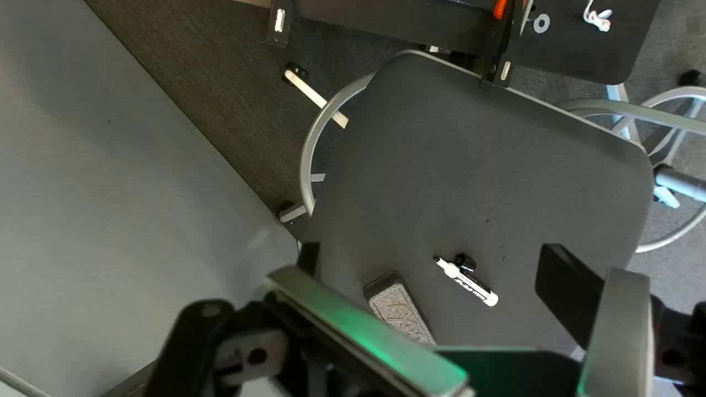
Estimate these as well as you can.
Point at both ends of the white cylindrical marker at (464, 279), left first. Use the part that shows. (434, 257) and (497, 302)
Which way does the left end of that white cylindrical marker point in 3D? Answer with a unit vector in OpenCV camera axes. (-0.75, -0.54, -0.37)
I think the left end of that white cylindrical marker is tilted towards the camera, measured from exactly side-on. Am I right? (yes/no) yes
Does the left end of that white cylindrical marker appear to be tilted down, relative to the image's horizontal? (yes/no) no
